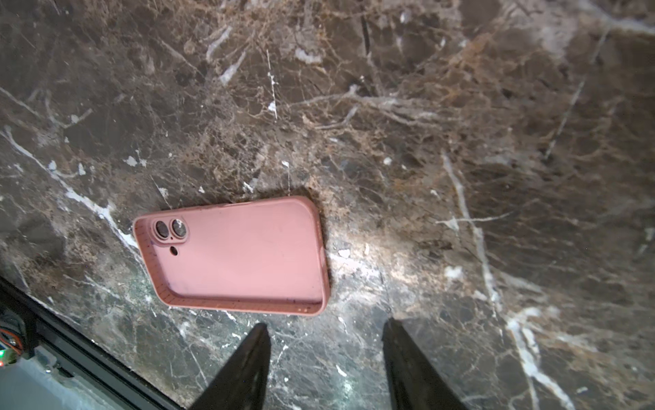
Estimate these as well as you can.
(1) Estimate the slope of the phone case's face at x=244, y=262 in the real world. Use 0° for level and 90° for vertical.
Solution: 1°.
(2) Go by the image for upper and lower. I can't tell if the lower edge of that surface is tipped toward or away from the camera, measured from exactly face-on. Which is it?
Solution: Away from the camera.
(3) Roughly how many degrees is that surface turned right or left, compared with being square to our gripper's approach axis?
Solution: 17° left.
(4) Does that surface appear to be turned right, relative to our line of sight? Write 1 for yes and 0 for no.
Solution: 0
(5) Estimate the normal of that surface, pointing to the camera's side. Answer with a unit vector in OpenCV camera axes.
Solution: x=-0.28, y=0.25, z=-0.93
